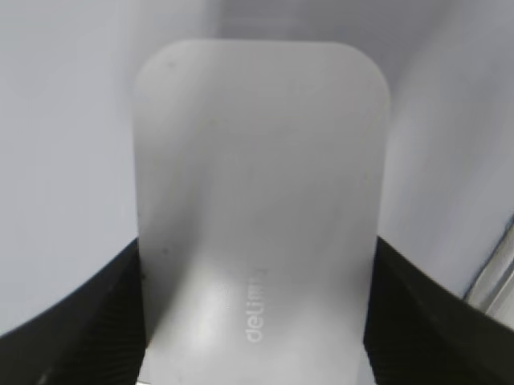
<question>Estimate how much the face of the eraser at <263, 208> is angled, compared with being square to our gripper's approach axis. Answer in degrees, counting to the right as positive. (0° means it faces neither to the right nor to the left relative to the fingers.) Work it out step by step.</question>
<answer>Normal (right, down, forward): (-0.02, 0.26, -0.97)
Fingers: (-0.02, -0.45, 0.89)
Result: -2</answer>
